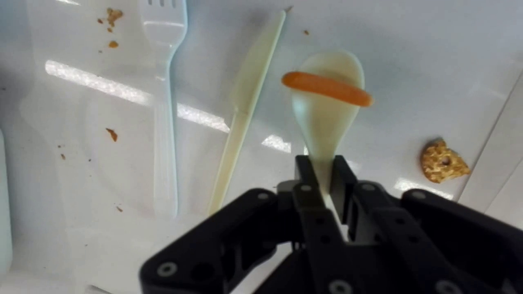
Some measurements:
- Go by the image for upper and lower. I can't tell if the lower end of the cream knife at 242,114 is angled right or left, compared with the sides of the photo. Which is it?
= Left.
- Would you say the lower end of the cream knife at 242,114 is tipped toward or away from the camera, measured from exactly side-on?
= Away.
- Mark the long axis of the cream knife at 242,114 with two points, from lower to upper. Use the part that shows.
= 212,215 and 274,7
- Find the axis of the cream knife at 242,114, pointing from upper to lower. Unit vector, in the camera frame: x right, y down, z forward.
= x=-0.30, y=0.90, z=0.33
